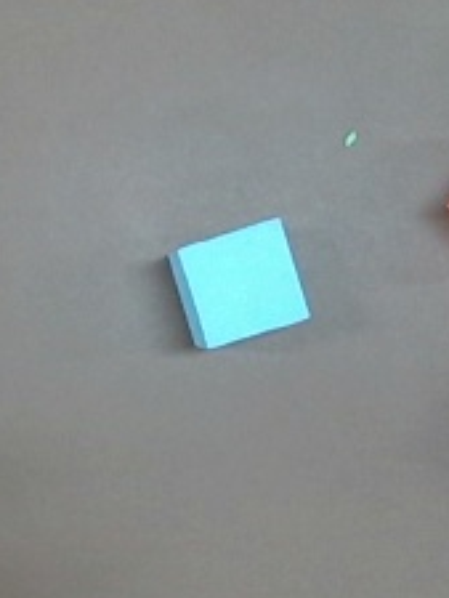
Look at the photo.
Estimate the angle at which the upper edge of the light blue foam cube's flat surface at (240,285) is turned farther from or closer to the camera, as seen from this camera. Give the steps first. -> Normal (right, down, forward): [0.14, -0.03, -0.99]
Result: 3° farther
